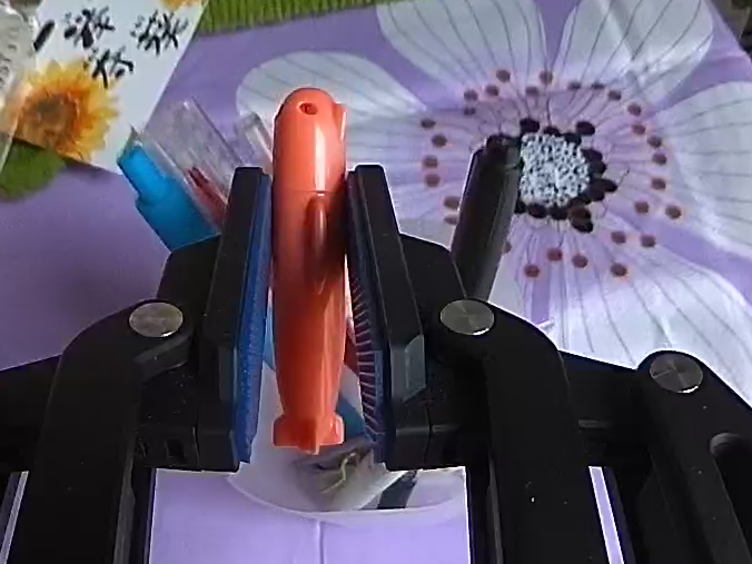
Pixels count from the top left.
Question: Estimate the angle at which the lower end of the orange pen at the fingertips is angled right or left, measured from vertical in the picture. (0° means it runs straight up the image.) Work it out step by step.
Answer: Ends: lower (313, 454); upper (308, 89)
Result: 1° right

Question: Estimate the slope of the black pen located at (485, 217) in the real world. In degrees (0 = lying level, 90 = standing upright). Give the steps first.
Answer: Ends: lower (470, 299); upper (497, 134)
Axis, upper to lower (right, down, forward): (-0.08, 0.82, 0.56)
Up: (-0.10, -0.37, -0.92)
Result: 55°

